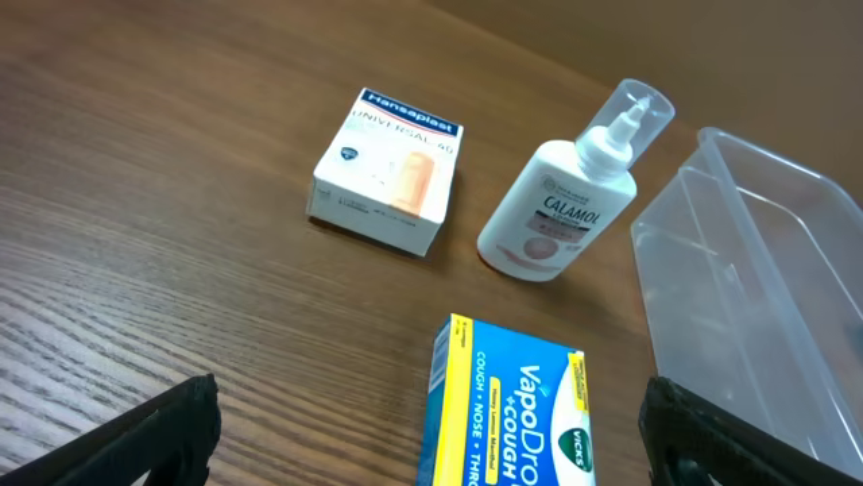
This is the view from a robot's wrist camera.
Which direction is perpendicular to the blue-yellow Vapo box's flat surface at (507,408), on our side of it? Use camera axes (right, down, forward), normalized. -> (0.29, -0.64, -0.71)
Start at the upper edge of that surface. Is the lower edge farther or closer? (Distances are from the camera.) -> Closer.
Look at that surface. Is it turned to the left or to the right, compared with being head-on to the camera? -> Right.
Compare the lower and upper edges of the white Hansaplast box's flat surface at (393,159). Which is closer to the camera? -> Lower.
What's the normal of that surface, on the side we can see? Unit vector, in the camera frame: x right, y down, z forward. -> (0.31, -0.60, -0.74)
